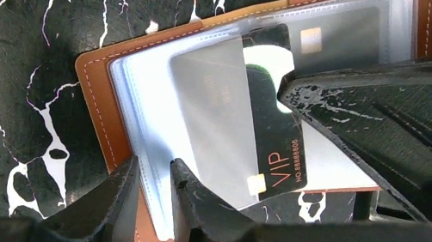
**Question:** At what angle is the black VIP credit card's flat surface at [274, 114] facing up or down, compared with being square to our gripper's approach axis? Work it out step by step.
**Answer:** Normal (right, down, forward): x=0.23, y=0.33, z=-0.92
Fingers: x=-0.10, y=-0.76, z=0.64
Result: up by 30°

